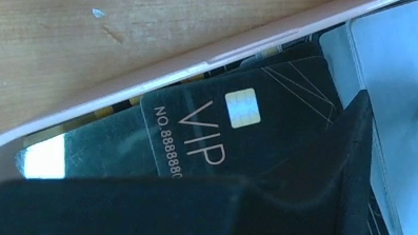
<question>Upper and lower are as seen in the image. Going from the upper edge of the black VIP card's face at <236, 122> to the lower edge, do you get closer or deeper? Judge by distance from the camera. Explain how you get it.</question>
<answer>Normal (right, down, forward): (-0.09, 0.33, -0.94)
Result: deeper</answer>
